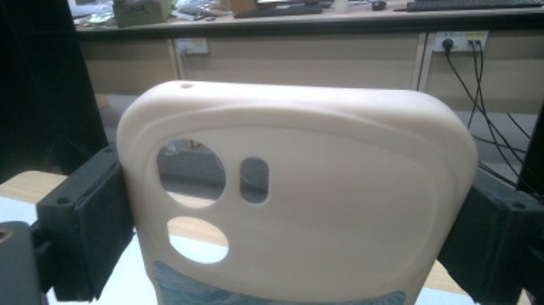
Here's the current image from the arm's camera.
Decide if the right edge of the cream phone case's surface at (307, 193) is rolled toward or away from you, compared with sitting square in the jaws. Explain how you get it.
Normal (right, down, forward): x=-0.07, y=0.40, z=-0.92
Line between the fingertips: x=0.99, y=0.00, z=0.10
Result: Toward.
